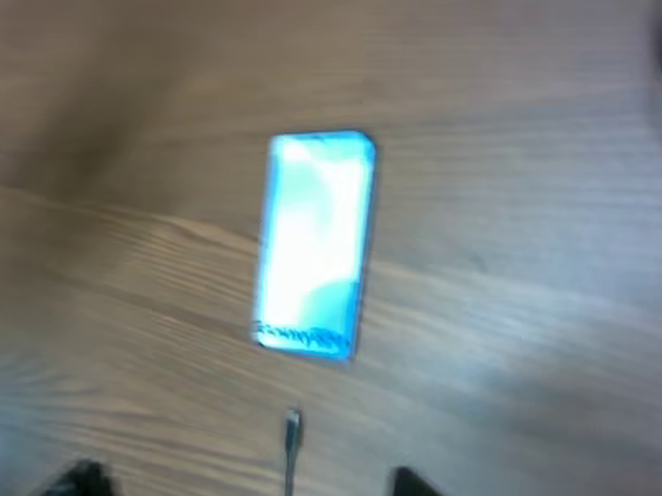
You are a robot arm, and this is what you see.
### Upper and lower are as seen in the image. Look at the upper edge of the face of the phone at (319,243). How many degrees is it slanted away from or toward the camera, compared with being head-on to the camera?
9 degrees away

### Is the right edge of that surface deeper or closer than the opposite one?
Closer

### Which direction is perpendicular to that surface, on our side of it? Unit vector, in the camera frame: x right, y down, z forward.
[-0.37, -0.14, -0.92]

